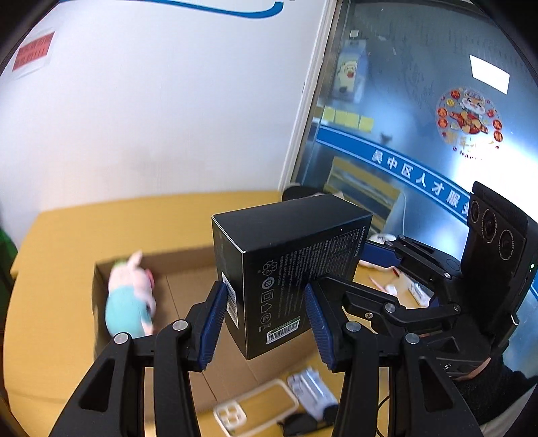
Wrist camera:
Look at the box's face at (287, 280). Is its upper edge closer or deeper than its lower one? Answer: Closer
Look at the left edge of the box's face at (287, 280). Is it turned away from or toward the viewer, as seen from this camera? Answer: Toward
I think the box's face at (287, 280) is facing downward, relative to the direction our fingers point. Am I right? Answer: Yep
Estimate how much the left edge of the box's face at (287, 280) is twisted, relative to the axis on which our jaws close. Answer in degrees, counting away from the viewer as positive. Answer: -29
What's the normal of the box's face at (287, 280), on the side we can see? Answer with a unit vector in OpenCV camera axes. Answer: [0.50, 0.32, -0.81]
